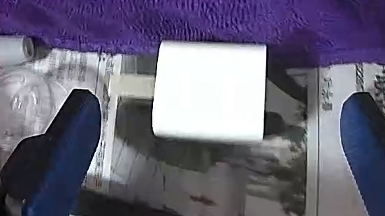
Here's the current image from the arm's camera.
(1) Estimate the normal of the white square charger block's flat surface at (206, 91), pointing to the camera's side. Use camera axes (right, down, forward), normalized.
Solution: (-0.16, -0.11, -0.98)
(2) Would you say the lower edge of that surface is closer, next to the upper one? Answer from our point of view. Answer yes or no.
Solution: Yes.
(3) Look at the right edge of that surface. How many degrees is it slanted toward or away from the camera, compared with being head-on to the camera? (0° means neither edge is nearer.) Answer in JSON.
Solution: {"direction": "toward", "degrees": 8}
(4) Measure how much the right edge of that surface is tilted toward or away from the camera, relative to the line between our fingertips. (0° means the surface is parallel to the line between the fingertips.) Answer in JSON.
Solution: {"direction": "toward", "degrees": 6}
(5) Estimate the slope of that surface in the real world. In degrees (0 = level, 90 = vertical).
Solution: 3 degrees.
